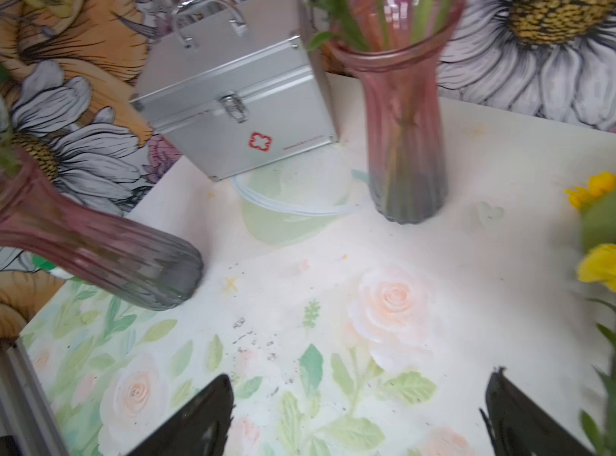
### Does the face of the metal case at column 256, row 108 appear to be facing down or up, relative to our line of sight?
Down.

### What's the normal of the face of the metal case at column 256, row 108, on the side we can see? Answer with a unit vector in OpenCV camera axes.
x=0.09, y=0.85, z=-0.52

